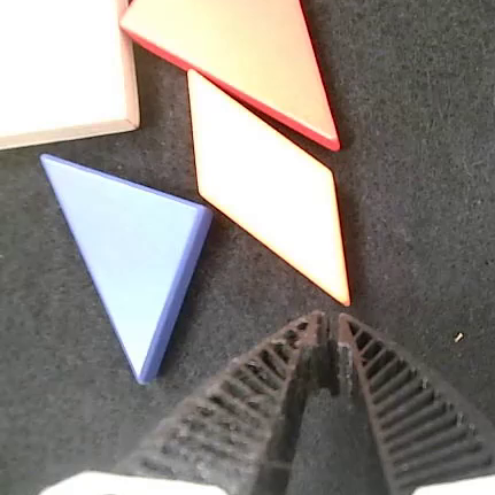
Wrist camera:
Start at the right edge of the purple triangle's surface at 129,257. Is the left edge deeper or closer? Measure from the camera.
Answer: Deeper.
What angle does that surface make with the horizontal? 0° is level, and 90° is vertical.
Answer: 2°.
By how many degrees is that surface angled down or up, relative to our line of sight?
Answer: Up by 2°.
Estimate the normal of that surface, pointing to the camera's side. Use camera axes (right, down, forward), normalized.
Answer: (-0.23, -0.06, -0.97)
